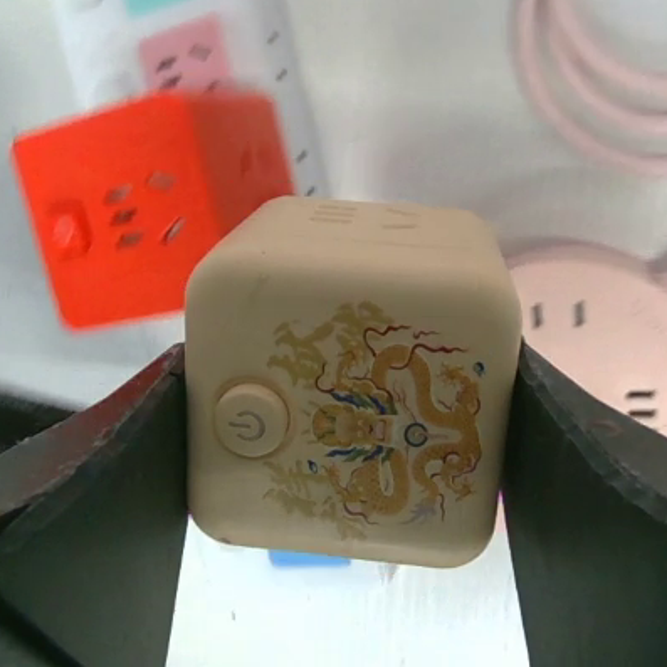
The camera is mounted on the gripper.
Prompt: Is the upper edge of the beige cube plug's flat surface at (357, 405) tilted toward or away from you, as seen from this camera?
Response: toward

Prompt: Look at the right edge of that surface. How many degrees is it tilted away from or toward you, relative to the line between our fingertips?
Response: toward by 4°

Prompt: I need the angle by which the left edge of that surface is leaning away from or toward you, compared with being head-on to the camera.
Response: away by 5°

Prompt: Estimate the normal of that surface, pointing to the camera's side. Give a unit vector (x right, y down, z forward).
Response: [-0.11, 0.30, -0.95]

